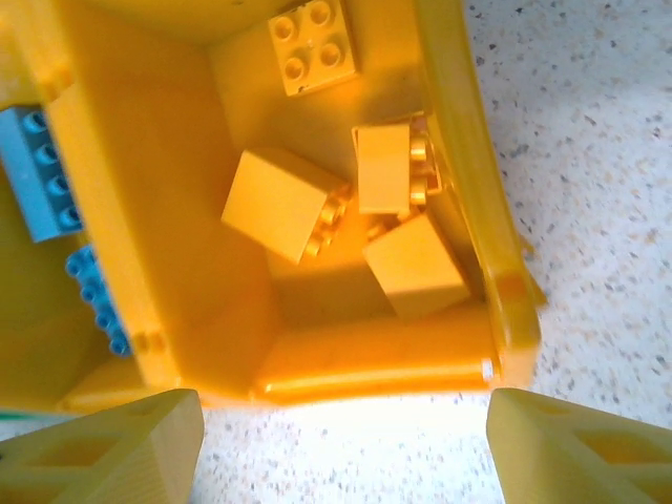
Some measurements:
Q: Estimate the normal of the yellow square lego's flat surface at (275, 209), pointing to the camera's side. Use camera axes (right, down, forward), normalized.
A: (-0.31, 0.22, -0.92)
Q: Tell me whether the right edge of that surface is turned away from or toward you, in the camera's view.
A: Toward
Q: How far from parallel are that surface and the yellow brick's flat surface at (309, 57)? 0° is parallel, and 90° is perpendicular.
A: 2 degrees
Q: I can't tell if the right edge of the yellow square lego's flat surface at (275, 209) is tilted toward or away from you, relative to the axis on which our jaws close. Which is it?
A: Toward
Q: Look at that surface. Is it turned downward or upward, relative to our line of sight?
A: Down
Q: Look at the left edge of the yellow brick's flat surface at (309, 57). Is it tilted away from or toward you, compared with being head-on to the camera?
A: Away
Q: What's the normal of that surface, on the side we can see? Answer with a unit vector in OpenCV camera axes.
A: (-0.28, 0.20, -0.94)
